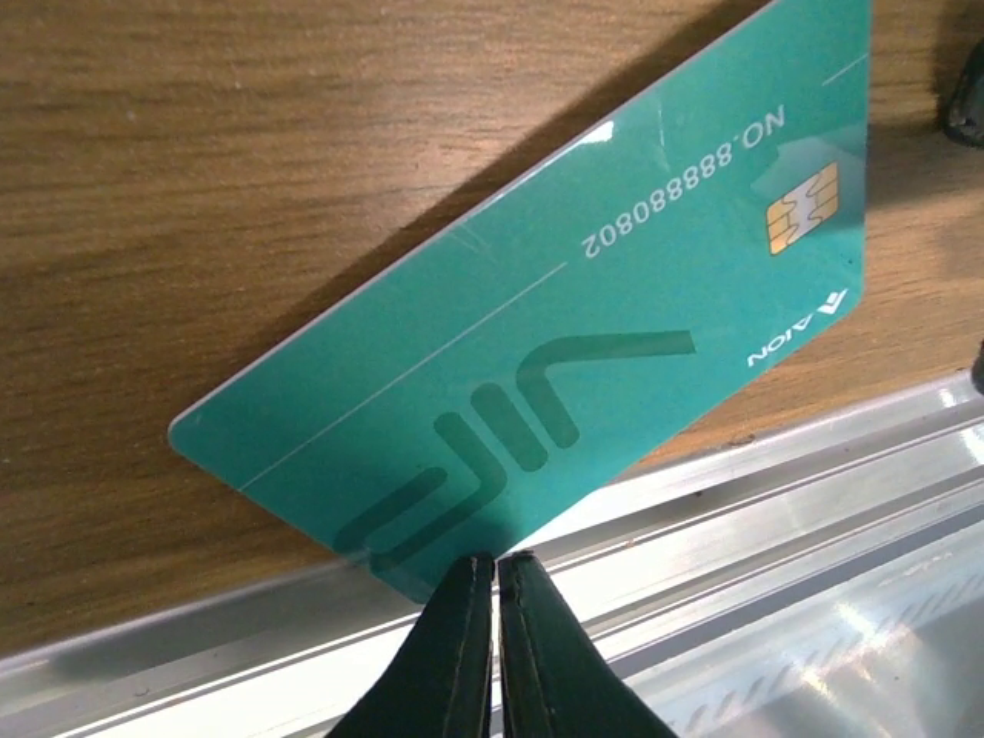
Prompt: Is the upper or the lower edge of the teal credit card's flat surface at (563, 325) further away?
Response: Lower.

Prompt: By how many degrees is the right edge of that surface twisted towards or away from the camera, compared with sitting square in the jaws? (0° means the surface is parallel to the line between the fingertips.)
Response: Away by 22 deg.

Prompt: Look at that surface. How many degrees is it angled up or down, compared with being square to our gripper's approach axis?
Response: Down by 11 deg.

